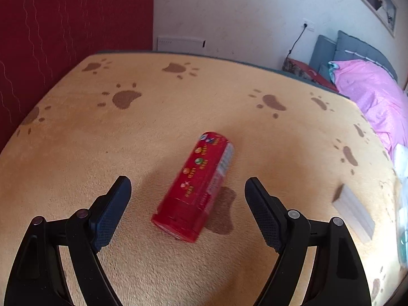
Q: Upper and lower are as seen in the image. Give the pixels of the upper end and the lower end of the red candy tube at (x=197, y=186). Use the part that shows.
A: (x=223, y=136) and (x=169, y=234)
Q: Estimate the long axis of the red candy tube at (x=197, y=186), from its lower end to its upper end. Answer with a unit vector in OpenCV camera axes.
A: [0.39, -0.69, 0.61]
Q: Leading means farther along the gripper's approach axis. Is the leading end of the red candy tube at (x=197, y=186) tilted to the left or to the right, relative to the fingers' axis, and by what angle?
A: To the right by 31°.
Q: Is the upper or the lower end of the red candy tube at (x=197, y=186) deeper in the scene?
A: The upper end.
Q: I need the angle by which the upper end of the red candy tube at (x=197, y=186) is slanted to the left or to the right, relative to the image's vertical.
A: To the right by 29°.
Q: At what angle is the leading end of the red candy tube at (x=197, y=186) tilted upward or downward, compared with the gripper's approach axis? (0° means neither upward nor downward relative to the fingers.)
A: Upward by 29°.
